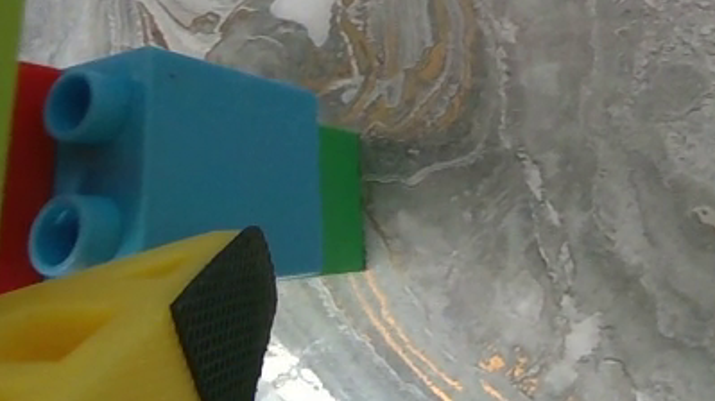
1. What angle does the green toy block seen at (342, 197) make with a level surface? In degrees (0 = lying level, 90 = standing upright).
6°
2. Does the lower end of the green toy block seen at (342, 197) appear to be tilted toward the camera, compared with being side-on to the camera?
yes
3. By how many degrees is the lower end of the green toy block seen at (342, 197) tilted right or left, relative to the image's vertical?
right by 1°
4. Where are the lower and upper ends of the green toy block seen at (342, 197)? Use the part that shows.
(343, 272) and (340, 124)
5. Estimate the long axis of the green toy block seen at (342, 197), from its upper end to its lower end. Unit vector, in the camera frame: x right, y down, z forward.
[0.06, 0.98, -0.21]
